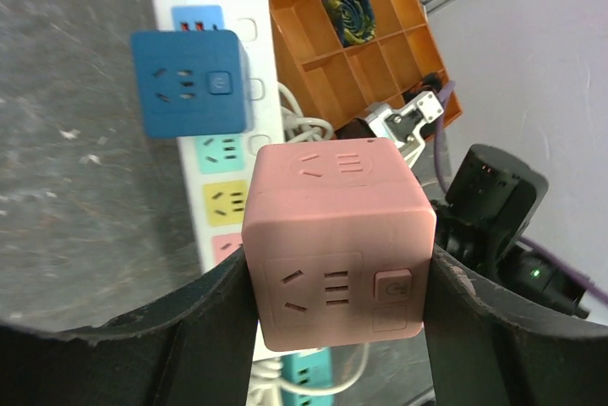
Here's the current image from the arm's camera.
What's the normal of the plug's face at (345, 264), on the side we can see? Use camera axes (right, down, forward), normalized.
x=0.00, y=0.44, z=-0.90

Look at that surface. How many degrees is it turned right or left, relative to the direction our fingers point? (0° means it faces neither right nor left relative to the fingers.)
6 degrees right

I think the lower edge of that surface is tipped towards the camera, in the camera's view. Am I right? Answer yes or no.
No

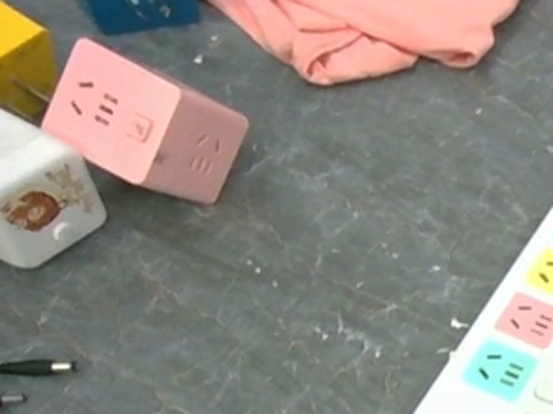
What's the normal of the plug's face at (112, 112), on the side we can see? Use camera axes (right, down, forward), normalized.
x=-0.48, y=-0.18, z=-0.86

